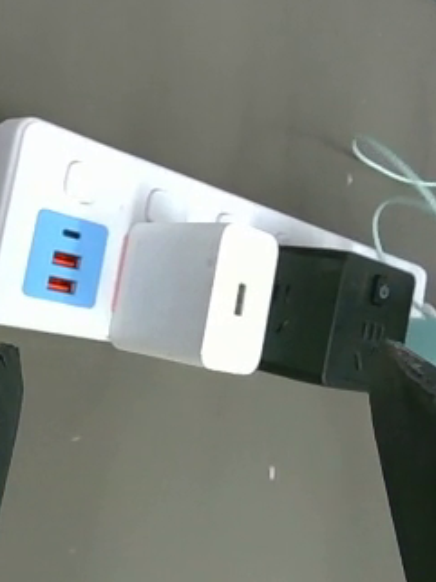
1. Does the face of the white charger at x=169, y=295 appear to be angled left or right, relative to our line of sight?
Left
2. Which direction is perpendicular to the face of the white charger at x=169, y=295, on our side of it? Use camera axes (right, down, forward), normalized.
[-0.68, -0.16, -0.71]
